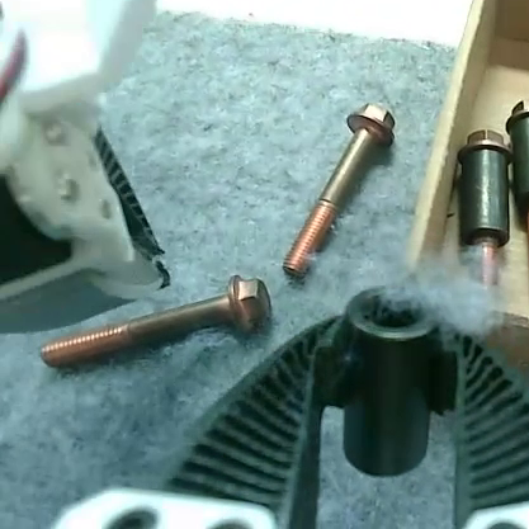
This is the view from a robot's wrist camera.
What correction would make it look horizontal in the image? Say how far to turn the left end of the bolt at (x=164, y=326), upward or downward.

Turn it 15 deg up.

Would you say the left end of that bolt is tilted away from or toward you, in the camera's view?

Away.

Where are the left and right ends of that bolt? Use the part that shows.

(x=41, y=359) and (x=269, y=297)

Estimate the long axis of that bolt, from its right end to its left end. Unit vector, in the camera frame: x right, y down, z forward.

[-0.93, 0.25, 0.26]

